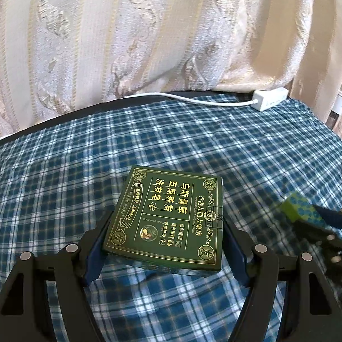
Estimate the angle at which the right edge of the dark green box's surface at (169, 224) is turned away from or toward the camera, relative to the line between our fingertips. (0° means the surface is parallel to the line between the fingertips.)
0 degrees
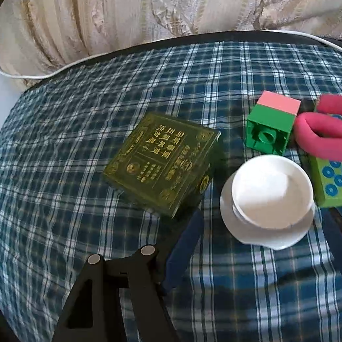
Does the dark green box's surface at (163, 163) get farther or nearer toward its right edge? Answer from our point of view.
Nearer
